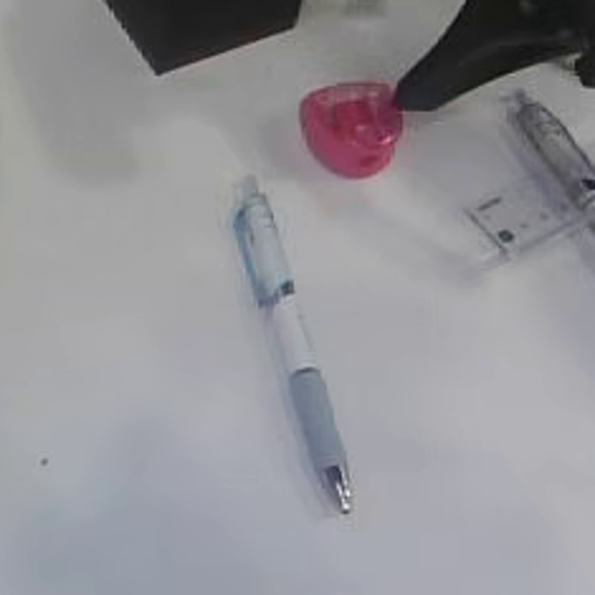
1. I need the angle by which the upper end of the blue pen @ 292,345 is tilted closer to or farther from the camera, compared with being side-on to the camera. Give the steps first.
Ends: upper 238,181; lower 348,512
Axis, lower to upper (right, down, forward): x=-0.27, y=-0.81, z=0.52
Result: 30 deg farther
